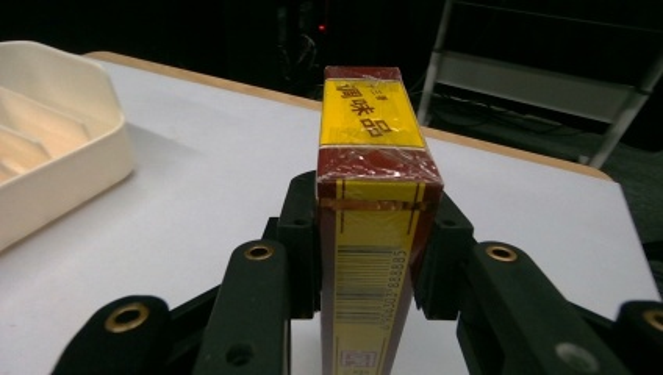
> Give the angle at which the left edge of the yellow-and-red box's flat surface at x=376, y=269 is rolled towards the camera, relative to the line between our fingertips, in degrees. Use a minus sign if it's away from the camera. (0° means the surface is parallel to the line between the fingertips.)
-2
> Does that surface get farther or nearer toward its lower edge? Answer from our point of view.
Farther.
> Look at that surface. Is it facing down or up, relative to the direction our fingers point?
Down.
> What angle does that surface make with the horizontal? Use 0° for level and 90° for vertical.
83°.
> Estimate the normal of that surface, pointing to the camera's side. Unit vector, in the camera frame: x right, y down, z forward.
[-0.02, 0.54, -0.84]
